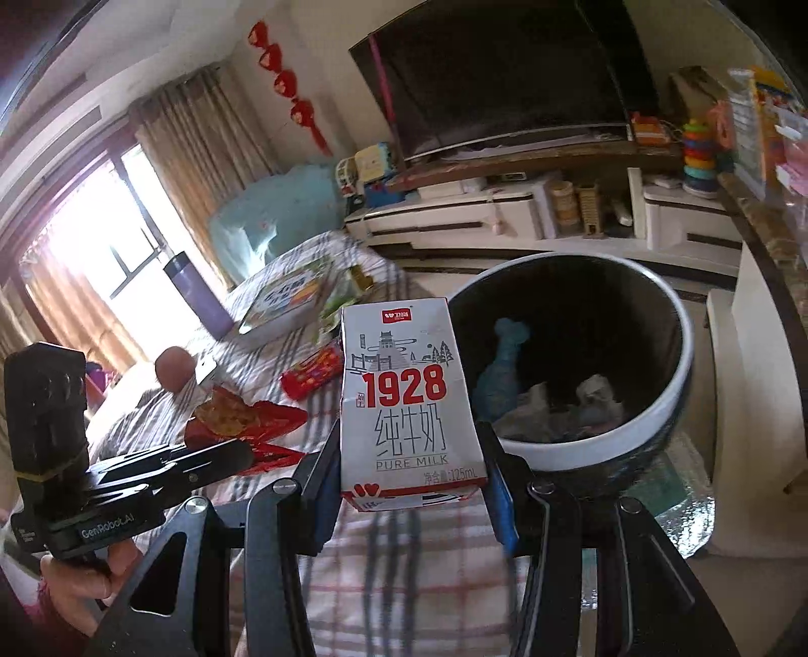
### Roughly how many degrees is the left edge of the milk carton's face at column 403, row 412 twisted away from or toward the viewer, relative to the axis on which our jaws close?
1° away

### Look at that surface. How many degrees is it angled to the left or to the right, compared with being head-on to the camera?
2° left

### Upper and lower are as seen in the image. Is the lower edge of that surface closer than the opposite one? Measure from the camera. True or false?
true

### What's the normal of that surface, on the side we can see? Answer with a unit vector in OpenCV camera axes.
(-0.02, -0.65, -0.76)

